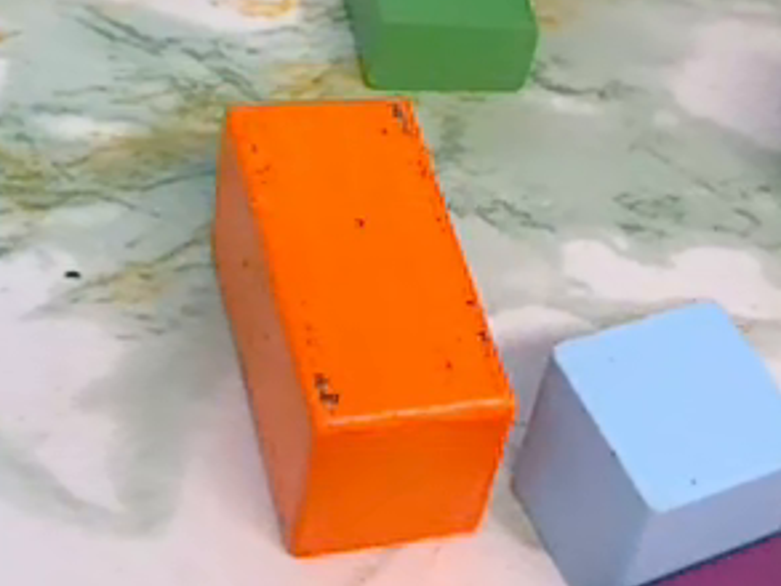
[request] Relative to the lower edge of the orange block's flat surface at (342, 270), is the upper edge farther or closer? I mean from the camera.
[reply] Farther.
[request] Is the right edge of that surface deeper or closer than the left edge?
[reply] Deeper.
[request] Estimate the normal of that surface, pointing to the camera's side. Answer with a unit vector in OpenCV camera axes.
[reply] (0.17, -0.68, -0.72)
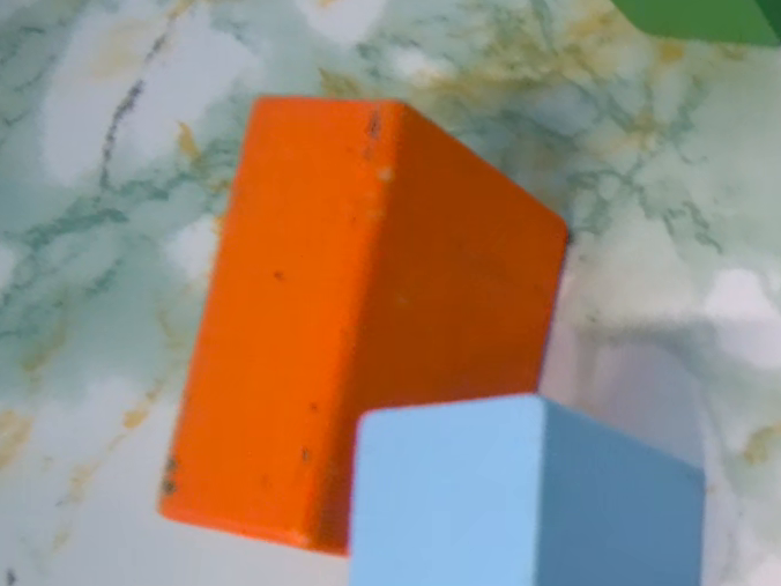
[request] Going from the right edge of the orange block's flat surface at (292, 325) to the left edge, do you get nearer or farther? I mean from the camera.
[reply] Farther.
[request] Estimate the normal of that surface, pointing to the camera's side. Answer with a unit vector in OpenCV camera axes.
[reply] (-0.74, -0.35, -0.57)
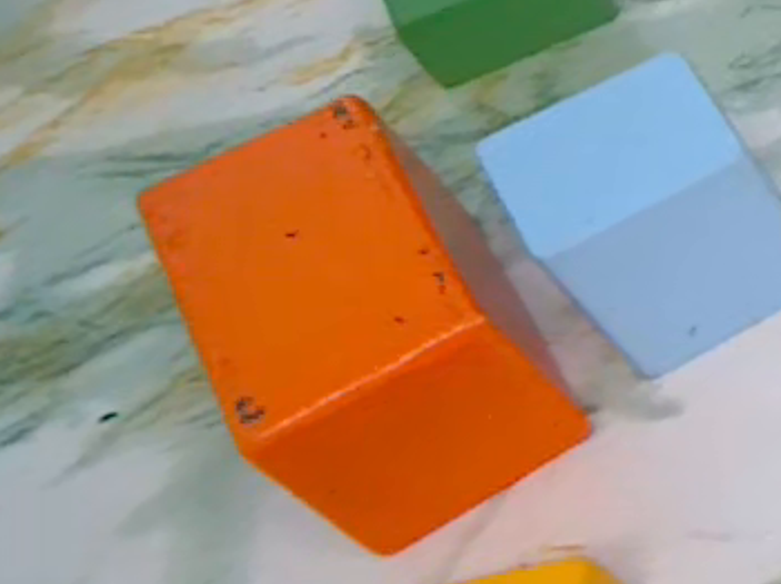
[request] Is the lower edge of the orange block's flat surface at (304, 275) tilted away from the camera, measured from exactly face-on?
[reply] No.
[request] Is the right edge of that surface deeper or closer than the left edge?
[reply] Closer.
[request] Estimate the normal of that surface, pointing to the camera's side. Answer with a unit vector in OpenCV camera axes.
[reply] (-0.50, -0.60, -0.62)
